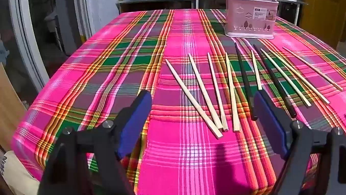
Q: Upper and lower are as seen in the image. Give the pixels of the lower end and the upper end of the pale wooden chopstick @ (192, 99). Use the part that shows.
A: (220, 137) and (165, 59)
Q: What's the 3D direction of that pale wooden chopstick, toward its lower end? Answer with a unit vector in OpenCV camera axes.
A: [0.34, 0.62, -0.71]
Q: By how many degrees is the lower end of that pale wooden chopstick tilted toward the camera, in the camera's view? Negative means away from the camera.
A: 46
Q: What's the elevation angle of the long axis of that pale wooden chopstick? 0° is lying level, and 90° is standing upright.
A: 1°
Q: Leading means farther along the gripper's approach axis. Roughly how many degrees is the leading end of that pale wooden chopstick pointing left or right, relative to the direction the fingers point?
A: left by 28°
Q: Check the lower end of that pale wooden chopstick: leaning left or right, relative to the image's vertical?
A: right
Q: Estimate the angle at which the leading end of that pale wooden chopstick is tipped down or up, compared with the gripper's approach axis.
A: up by 11°
